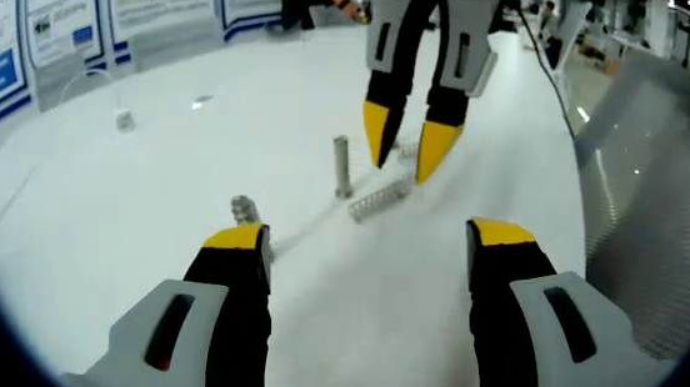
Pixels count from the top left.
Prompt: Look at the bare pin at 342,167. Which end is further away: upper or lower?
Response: Lower.

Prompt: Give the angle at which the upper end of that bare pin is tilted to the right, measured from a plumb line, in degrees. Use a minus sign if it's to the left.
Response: 0

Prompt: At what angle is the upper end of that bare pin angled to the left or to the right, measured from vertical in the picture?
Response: Left by 4 degrees.

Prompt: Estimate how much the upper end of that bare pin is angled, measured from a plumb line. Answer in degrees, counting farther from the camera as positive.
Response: 0

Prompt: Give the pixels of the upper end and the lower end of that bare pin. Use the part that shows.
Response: 340,135 and 344,199

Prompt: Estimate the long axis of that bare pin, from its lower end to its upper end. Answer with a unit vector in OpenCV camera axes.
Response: x=-0.05, y=-0.74, z=-0.67

